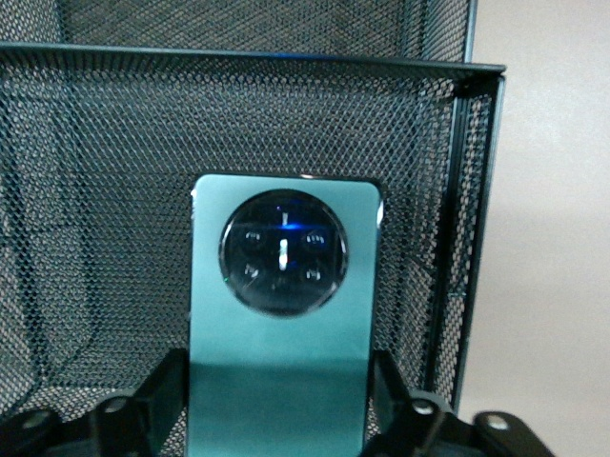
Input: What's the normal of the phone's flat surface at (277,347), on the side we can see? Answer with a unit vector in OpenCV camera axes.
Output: (-0.01, 0.10, -0.99)
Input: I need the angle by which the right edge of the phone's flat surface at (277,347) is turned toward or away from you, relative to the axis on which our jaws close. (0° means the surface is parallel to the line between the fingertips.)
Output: 1° toward me
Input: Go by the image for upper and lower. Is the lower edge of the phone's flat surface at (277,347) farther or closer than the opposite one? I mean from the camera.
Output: farther
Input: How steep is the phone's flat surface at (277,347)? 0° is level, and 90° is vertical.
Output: 6°
